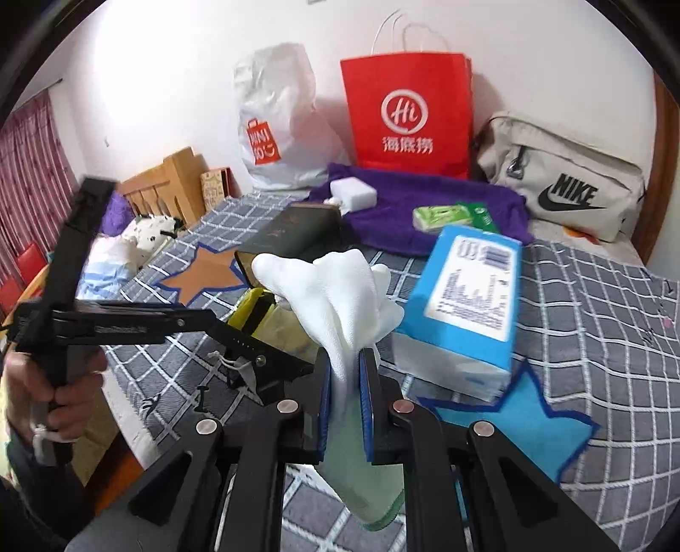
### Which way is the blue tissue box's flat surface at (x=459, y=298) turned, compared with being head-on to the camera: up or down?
up

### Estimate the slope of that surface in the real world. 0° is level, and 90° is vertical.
2°

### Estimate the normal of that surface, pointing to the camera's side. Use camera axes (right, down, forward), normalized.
(-0.16, -0.73, -0.66)

